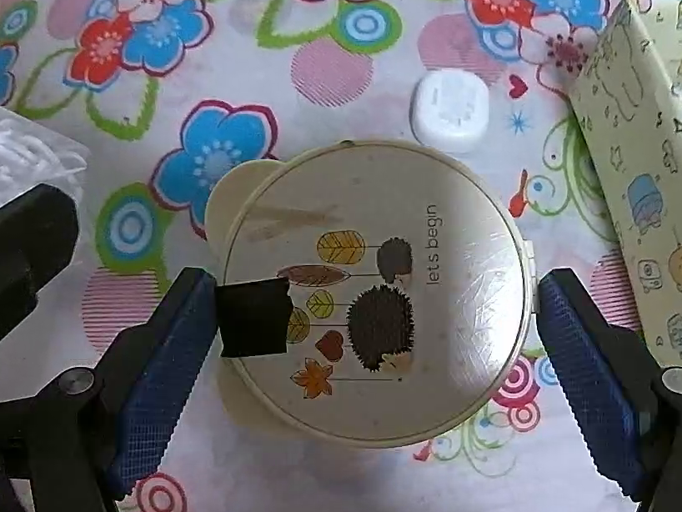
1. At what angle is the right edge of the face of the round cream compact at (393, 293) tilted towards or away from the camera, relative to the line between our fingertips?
towards the camera by 4 degrees
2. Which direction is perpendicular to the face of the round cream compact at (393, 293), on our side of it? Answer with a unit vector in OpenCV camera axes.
x=-0.14, y=-0.05, z=-0.99
